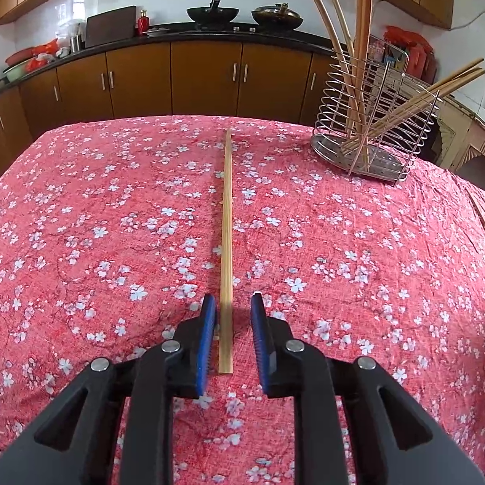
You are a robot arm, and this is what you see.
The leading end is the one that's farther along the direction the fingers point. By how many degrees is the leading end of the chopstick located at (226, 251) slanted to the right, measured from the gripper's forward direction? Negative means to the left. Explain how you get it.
Ends: upper (228, 128); lower (225, 373)
Axis, lower to upper (right, down, forward): (-0.03, -0.78, 0.63)
Fingers: (-0.05, -0.26, 0.96)
Result: 0
